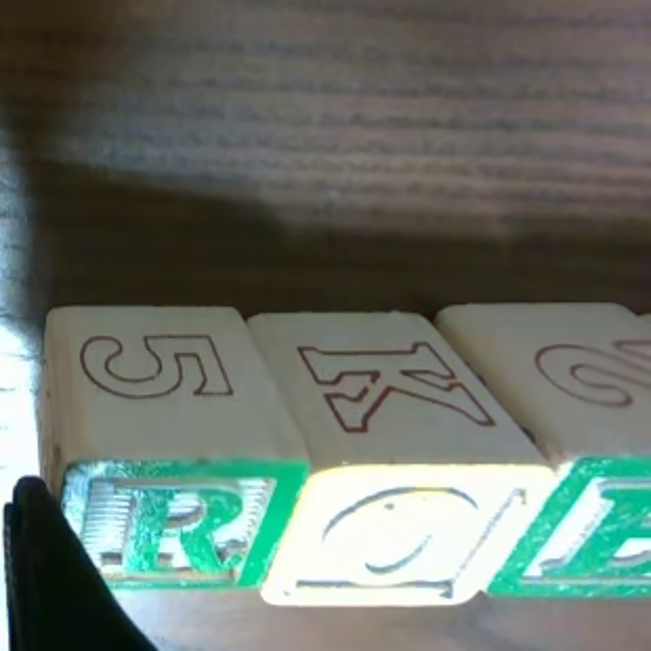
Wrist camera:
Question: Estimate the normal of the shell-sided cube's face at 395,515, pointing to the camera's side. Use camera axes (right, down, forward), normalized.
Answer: (0.37, 0.63, -0.69)

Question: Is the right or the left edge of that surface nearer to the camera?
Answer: The left edge.

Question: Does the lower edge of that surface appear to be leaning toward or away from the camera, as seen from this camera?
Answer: Away from the camera.

